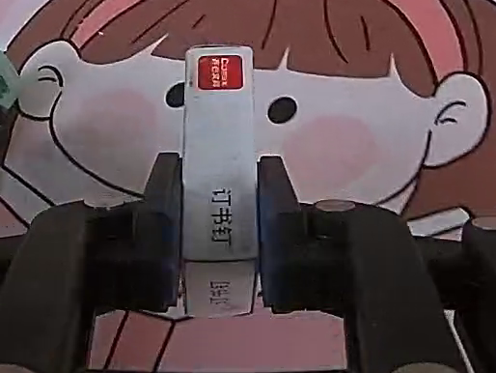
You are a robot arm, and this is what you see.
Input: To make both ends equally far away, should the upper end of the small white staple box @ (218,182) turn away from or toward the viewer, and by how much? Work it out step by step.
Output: Ends: upper (216,47); lower (221,318)
Axis, lower to upper (right, down, forward): (-0.04, -0.84, 0.54)
Result: Turn it 34° toward the viewer.
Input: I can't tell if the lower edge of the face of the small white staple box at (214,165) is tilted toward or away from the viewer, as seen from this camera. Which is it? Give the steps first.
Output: Normal (right, down, forward): (0.01, -0.56, -0.83)
Result: Toward.
